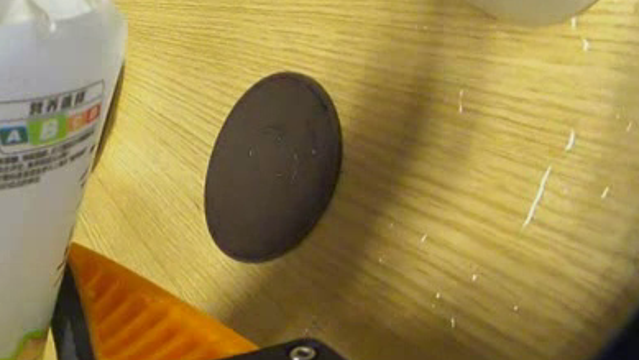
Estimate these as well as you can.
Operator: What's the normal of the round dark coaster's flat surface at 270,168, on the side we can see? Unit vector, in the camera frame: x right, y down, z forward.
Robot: (-0.67, -0.13, -0.73)
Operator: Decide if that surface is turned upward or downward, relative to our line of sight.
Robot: Up
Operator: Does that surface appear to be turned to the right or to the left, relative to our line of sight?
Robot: Left
